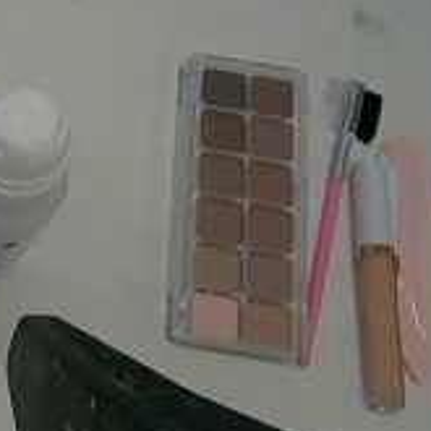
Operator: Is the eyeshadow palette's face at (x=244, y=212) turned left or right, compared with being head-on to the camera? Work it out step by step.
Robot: Normal (right, down, forward): [0.37, -0.34, -0.86]
Result: right
